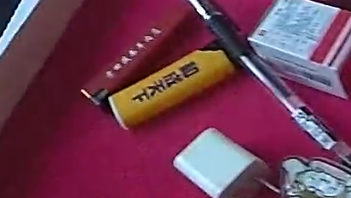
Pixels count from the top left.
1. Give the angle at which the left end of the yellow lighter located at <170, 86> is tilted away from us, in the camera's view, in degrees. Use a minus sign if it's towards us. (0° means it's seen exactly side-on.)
4
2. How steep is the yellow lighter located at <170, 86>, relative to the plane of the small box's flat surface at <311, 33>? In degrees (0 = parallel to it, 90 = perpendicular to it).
0 deg
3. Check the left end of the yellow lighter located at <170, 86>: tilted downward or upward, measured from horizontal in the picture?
Down
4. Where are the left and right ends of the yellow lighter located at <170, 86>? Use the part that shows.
<114, 117> and <225, 53>
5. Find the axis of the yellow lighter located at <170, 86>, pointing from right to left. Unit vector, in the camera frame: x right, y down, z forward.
[-0.84, 0.54, 0.08]
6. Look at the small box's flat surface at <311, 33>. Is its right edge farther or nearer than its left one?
Nearer
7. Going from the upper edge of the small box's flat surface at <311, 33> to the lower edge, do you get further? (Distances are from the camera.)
Nope
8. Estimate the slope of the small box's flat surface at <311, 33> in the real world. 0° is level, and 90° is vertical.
0 deg
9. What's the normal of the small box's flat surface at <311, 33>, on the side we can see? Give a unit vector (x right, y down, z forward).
[-0.39, -0.46, -0.80]
